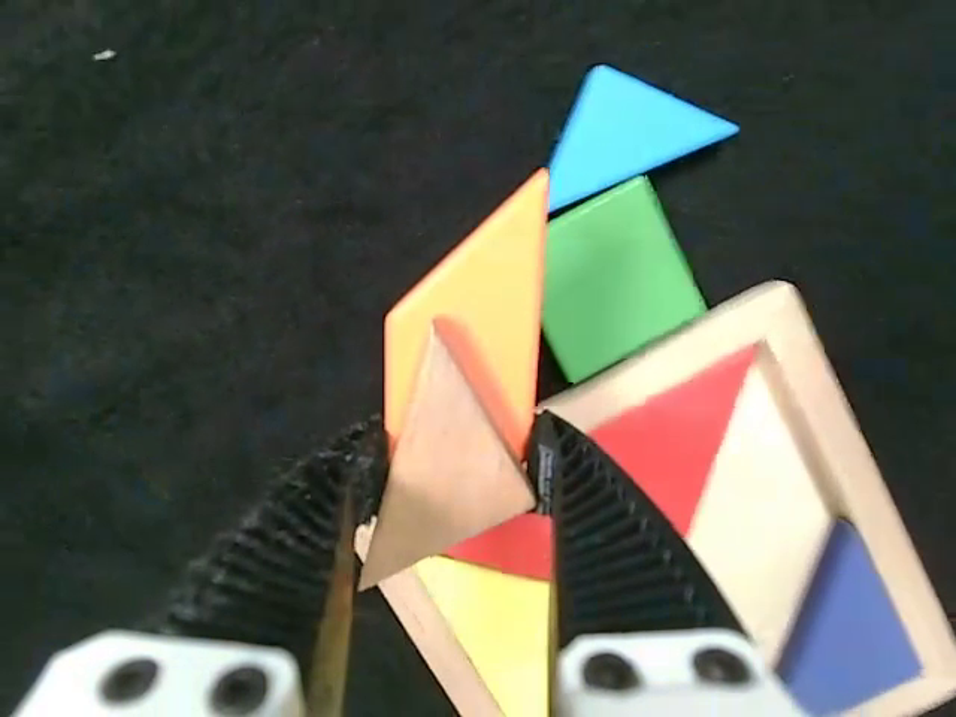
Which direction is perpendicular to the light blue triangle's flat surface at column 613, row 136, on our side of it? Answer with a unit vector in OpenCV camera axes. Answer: (0.05, 0.18, -0.98)
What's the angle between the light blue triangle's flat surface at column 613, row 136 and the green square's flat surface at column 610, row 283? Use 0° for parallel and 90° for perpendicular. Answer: 4 degrees
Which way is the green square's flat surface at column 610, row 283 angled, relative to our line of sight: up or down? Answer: Down
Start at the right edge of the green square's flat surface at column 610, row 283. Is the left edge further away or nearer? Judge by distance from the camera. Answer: Nearer
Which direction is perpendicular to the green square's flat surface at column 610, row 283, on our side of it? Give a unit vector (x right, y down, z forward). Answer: (0.07, 0.25, -0.97)
